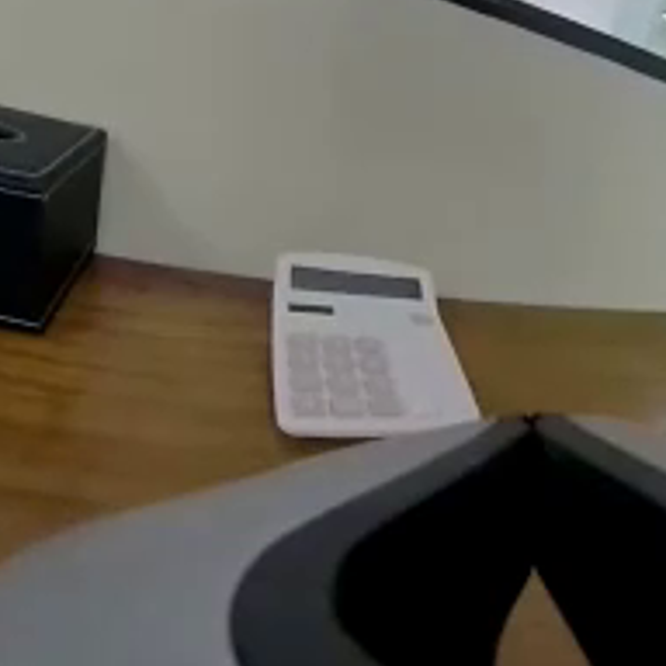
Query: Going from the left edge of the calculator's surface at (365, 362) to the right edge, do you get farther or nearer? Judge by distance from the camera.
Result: Farther
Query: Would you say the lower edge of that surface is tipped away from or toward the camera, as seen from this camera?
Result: Toward
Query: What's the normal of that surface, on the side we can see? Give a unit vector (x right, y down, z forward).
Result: x=0.19, y=-0.71, z=-0.68
